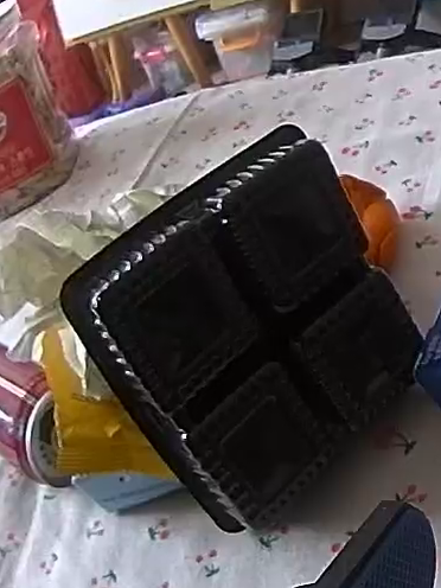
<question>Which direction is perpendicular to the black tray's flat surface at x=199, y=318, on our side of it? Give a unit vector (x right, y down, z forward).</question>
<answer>(0.31, 0.05, -0.95)</answer>
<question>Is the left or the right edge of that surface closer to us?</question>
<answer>Left.</answer>
